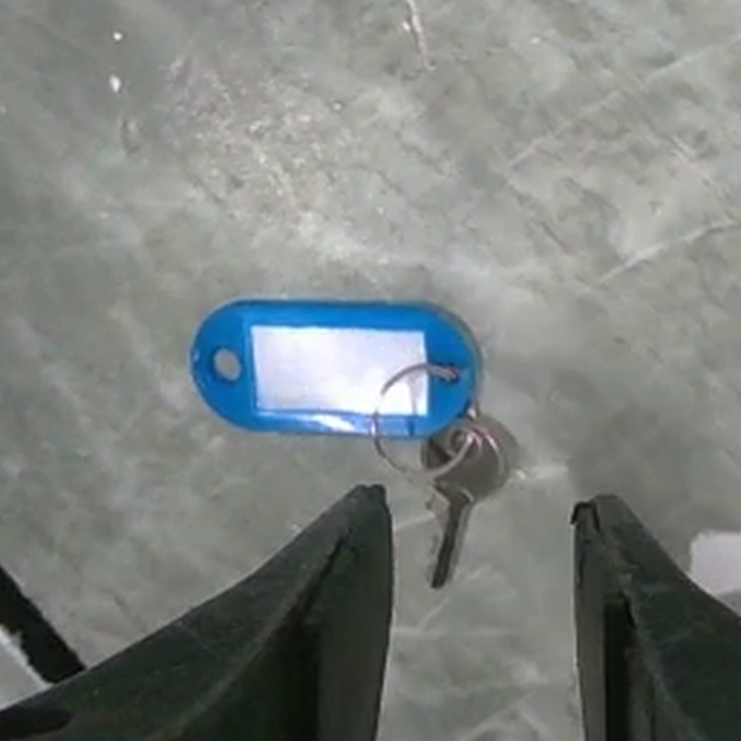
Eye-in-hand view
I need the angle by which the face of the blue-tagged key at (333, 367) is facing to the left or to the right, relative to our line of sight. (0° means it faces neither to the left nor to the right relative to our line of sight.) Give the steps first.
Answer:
Normal (right, down, forward): (-0.31, 0.27, -0.91)
Result: left by 20 degrees
